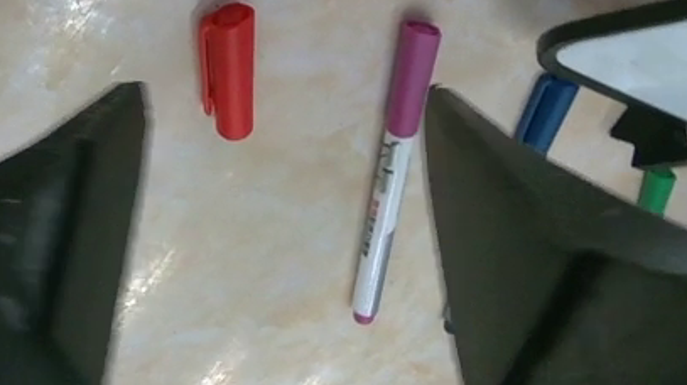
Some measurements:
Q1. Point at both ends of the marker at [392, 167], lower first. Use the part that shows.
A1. [360, 323] and [421, 21]

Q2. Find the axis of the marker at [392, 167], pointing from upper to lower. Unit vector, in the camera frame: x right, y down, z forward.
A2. (-0.12, 0.70, 0.71)

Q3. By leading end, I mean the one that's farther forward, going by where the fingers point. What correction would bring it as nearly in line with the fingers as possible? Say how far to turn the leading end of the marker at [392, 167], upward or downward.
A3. turn it downward by 72°

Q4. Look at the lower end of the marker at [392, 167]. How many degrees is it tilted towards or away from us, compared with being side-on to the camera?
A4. away from us by 44°

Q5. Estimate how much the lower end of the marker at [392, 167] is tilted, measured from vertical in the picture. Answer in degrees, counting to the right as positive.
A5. -11

